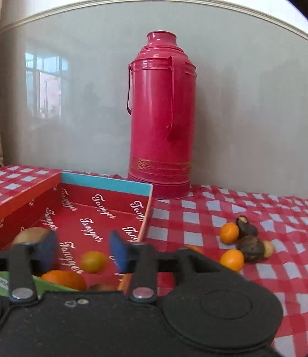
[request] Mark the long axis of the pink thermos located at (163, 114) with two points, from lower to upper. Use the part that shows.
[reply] (158, 199) and (159, 30)
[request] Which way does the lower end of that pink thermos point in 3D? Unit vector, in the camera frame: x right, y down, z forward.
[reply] (-0.07, 0.94, 0.33)
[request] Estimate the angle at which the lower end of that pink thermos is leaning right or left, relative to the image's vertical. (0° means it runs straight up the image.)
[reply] 0°
